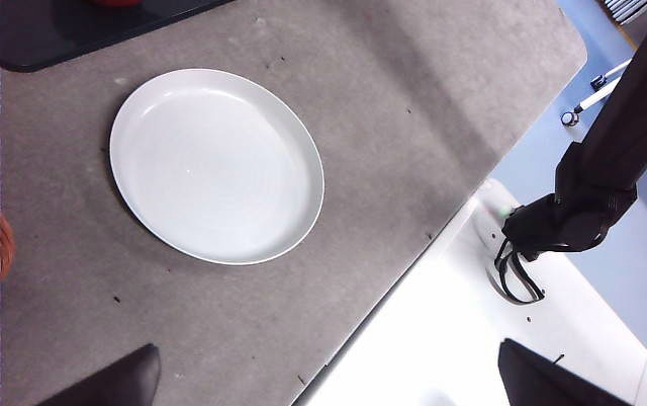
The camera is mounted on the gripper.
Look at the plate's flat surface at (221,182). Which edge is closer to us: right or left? left
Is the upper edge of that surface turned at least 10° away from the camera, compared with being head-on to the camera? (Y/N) Y
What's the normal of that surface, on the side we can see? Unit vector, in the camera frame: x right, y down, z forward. [0.47, -0.37, -0.80]
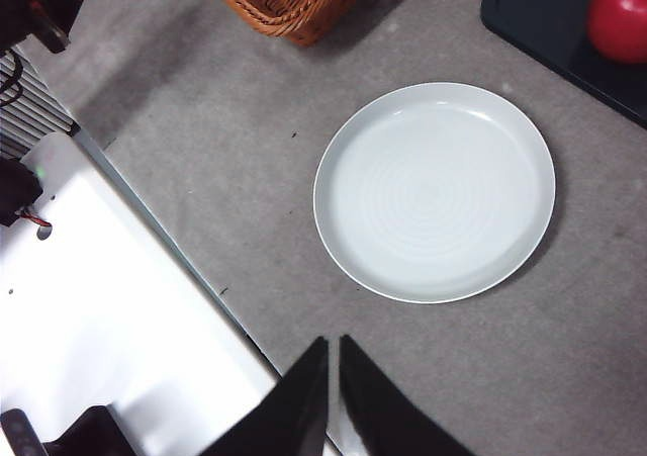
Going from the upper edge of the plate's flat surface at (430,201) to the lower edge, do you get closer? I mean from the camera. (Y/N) Y
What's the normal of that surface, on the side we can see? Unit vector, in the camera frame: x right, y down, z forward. [-0.30, -0.29, -0.91]
